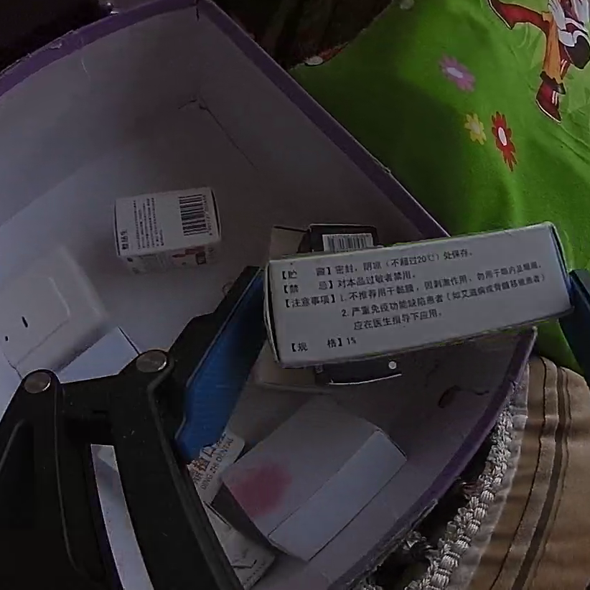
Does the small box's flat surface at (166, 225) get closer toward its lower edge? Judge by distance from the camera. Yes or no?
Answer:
yes
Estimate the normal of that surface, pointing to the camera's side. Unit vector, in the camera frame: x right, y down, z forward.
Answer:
x=0.14, y=-0.22, z=-0.97
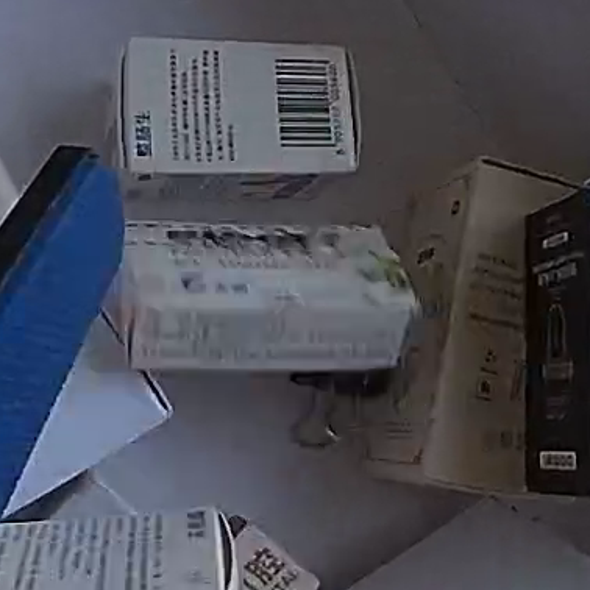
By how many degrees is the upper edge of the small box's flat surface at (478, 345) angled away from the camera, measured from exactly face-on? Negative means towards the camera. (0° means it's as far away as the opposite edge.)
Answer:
5
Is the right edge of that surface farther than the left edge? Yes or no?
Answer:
yes
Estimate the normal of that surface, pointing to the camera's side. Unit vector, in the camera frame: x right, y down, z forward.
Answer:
x=0.15, y=-0.12, z=-0.98
